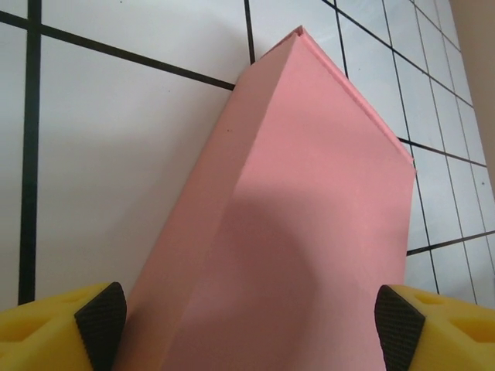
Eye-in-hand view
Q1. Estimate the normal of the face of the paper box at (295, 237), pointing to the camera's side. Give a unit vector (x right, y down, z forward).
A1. [0.62, -0.17, -0.77]

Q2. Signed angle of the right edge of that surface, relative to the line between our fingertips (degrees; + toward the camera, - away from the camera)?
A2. -38

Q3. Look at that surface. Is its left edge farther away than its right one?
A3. No.

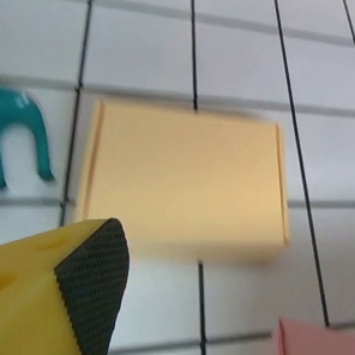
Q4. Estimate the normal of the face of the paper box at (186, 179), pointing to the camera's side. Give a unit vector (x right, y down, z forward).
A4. [0.20, -0.37, -0.91]

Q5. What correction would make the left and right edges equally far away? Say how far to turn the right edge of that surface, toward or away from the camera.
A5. Turn it toward the camera by 13 degrees.

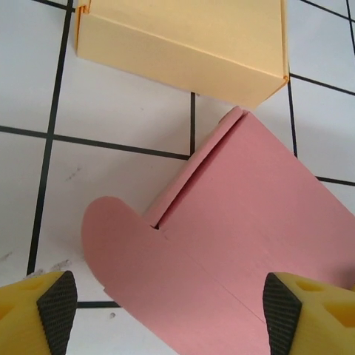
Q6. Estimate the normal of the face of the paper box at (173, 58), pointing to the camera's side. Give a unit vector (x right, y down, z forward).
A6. [-0.05, 0.93, -0.36]

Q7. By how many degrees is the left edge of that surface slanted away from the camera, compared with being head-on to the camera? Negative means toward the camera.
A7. 4

